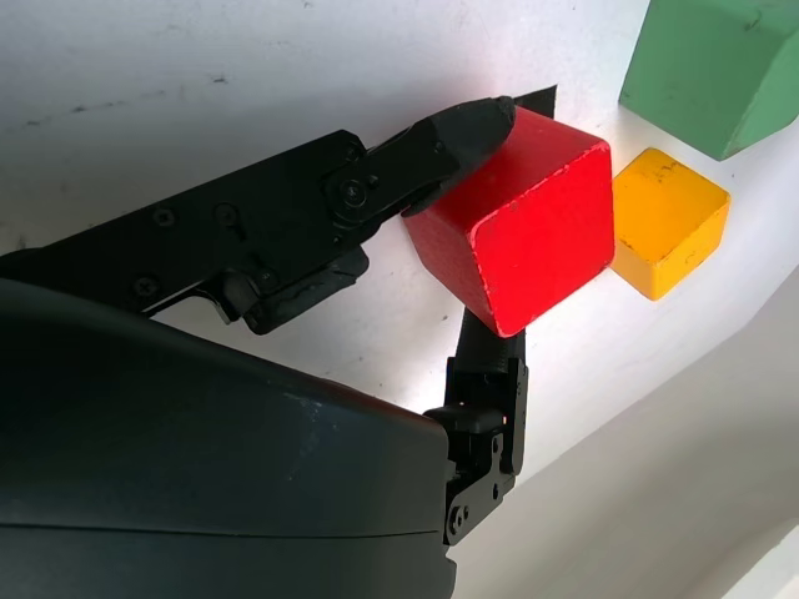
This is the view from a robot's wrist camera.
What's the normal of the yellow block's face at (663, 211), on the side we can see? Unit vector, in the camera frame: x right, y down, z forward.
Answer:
(-0.43, -0.31, -0.85)
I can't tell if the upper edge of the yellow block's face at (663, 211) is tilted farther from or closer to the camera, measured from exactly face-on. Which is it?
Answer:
Farther from the camera.
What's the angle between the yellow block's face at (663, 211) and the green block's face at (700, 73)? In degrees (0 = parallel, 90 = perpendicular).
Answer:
62 degrees.
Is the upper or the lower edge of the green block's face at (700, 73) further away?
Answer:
The lower edge.
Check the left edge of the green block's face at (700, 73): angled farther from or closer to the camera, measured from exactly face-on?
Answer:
Farther from the camera.
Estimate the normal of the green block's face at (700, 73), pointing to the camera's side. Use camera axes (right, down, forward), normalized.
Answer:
(-0.80, 0.49, -0.33)
